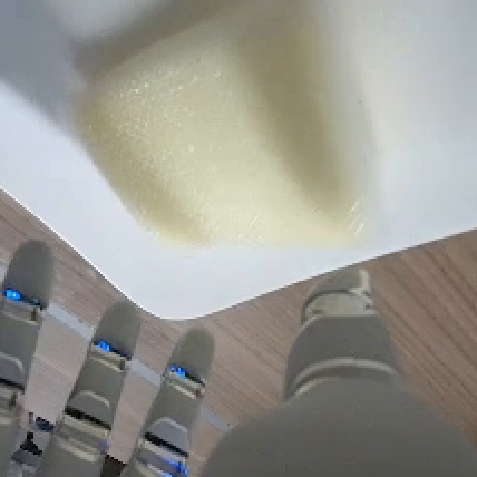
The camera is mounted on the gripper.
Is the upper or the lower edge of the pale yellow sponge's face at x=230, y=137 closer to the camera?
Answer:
The upper edge.
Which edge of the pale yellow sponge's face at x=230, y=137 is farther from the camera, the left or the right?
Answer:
The left edge.
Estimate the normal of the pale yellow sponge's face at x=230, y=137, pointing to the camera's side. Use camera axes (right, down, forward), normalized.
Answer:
[-0.21, 0.73, -0.65]
